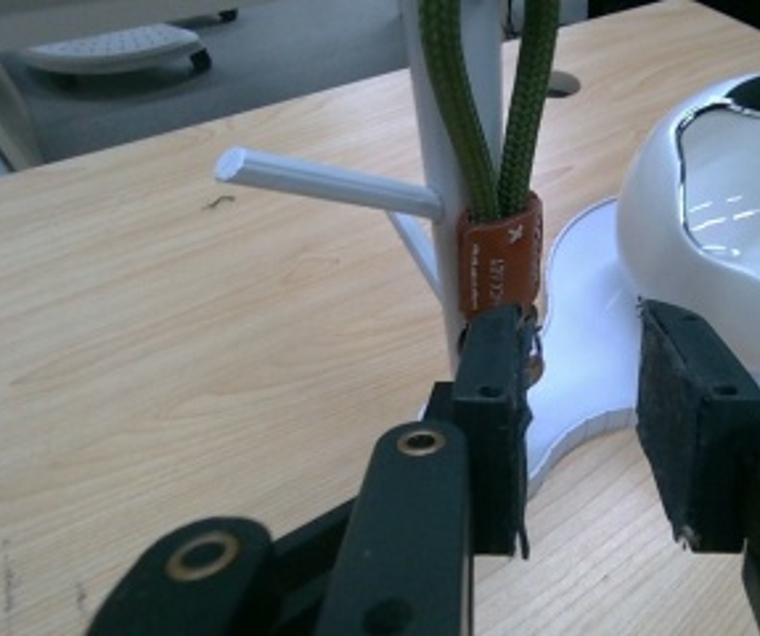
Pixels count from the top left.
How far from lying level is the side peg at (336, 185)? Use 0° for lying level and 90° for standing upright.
35°

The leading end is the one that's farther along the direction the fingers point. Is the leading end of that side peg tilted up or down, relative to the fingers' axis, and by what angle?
Down by 16°

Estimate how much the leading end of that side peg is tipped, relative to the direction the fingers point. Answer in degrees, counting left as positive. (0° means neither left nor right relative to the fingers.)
-36

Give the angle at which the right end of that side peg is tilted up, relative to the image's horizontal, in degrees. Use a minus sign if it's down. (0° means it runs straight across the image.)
-11

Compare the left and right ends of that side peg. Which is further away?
The right end

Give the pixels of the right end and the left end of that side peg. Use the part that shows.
(442, 205) and (217, 162)

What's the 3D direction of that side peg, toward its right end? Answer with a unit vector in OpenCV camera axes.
(0.75, -0.03, 0.66)

